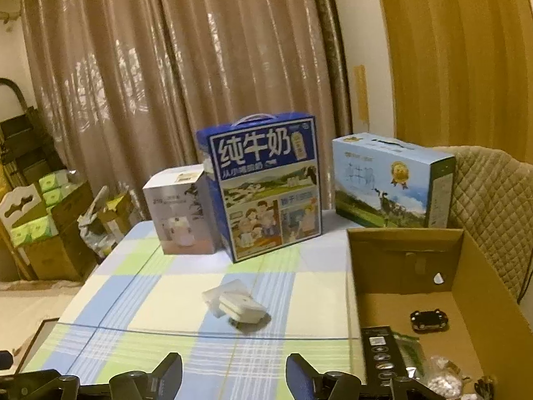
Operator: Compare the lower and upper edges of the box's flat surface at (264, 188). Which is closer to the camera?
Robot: Upper
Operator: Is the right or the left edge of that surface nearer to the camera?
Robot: Left
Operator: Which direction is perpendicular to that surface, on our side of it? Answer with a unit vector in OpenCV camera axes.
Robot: [0.39, 0.30, -0.87]
